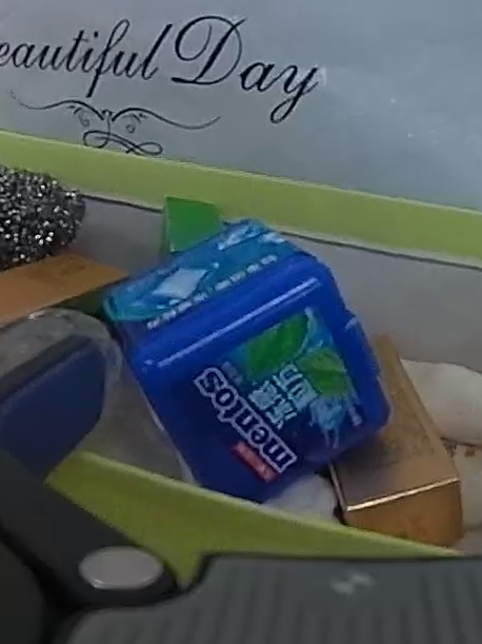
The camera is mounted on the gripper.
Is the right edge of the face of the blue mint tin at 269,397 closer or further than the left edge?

Further.

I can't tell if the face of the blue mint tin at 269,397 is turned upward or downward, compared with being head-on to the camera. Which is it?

Downward.

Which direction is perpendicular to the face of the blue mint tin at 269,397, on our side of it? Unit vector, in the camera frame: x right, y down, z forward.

[0.32, 0.31, -0.89]

